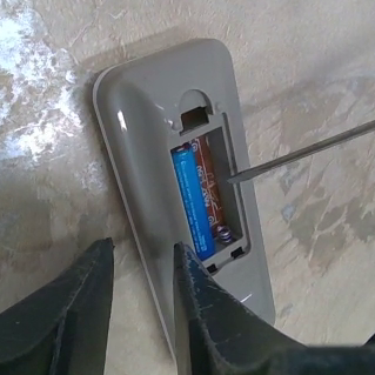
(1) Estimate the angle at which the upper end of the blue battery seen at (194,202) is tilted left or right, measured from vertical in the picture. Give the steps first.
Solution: Ends: upper (181,146); lower (207,258)
Result: left by 13°
